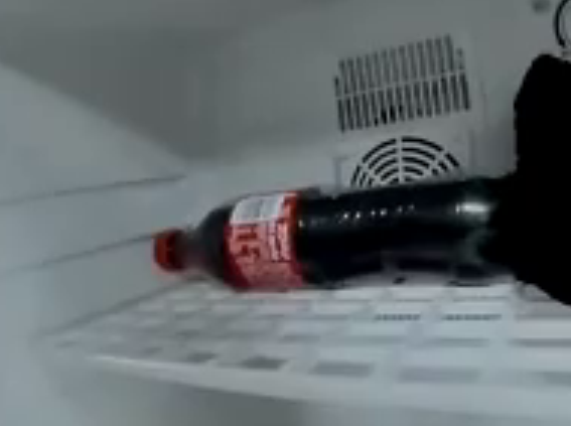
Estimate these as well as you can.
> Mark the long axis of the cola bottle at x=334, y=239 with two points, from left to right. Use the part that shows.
x=152, y=260 and x=515, y=222
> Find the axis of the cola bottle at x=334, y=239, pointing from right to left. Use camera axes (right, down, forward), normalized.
(-0.88, 0.13, 0.46)
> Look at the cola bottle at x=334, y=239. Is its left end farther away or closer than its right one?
Farther away
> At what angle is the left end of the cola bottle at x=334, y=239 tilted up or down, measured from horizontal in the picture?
6° down
